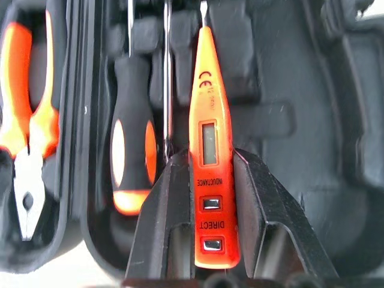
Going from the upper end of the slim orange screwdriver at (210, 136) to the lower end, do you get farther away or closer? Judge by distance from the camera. closer
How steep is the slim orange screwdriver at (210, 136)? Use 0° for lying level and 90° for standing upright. 8 degrees
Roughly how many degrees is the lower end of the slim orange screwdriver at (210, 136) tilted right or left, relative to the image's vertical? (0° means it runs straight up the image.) right by 3 degrees
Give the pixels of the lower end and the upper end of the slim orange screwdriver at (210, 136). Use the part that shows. (216, 268) and (204, 0)
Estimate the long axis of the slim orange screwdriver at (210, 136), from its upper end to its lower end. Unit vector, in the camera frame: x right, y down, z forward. [0.02, 0.95, -0.30]
